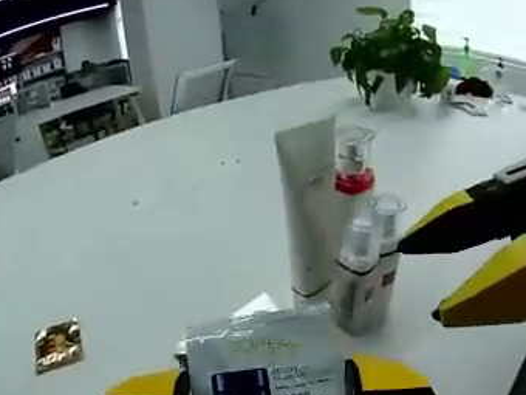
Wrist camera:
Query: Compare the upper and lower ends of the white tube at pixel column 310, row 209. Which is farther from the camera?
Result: Lower
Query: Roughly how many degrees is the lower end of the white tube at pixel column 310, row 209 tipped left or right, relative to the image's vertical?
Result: Right by 2°
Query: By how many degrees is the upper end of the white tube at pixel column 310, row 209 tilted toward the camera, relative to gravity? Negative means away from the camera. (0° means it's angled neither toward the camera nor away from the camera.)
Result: -3
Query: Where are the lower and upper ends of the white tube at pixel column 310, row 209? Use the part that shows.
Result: column 312, row 301 and column 305, row 117
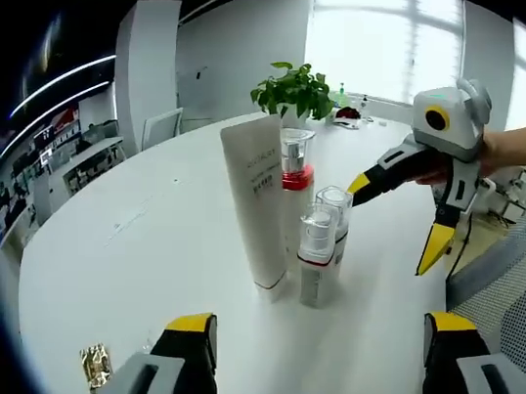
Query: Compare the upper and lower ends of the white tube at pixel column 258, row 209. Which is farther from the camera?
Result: Lower
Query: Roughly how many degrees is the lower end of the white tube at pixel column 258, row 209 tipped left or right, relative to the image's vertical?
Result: Right by 7°
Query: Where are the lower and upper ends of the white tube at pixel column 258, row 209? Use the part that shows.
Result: column 272, row 299 and column 251, row 117
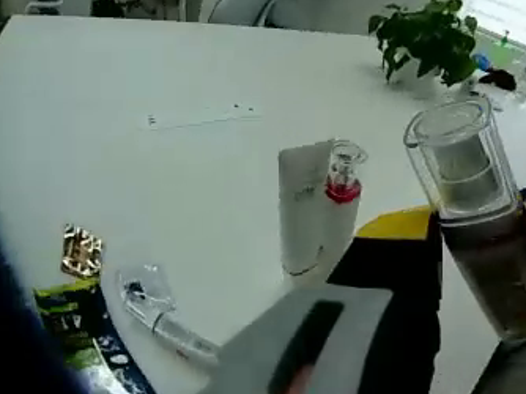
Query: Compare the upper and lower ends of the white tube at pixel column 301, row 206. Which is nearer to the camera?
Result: Upper
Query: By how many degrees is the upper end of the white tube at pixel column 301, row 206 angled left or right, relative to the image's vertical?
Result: Right by 2°
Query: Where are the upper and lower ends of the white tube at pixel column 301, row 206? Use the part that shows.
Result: column 306, row 135 and column 302, row 276
